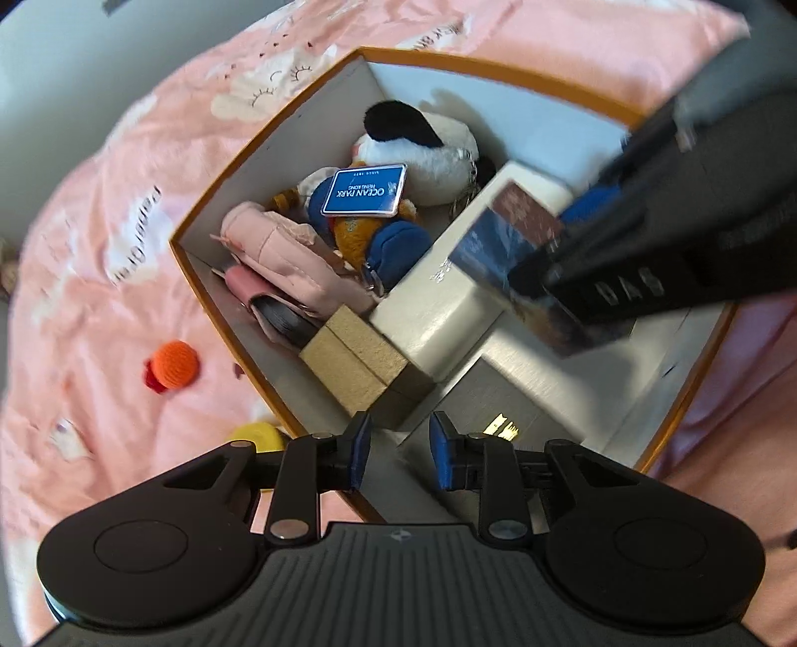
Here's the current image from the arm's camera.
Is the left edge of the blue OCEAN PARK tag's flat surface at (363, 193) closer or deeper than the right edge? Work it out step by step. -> Normal (right, down, forward): x=-0.44, y=-0.17, z=-0.88
Result: deeper
